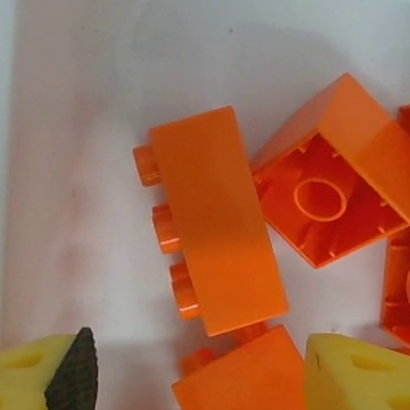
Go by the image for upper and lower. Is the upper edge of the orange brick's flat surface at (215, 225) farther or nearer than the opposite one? Nearer
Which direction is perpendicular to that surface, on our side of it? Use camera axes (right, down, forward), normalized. x=0.01, y=0.13, z=-0.99
